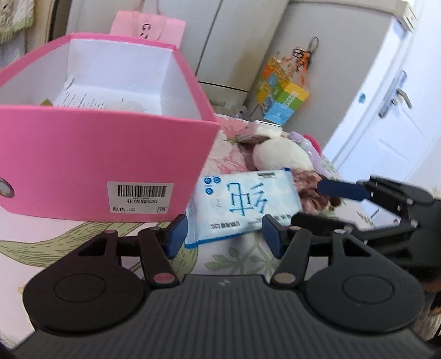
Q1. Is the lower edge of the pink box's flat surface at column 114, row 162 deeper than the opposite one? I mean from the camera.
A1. yes

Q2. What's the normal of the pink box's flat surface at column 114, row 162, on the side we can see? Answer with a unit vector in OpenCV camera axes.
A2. [0.29, 0.73, -0.63]

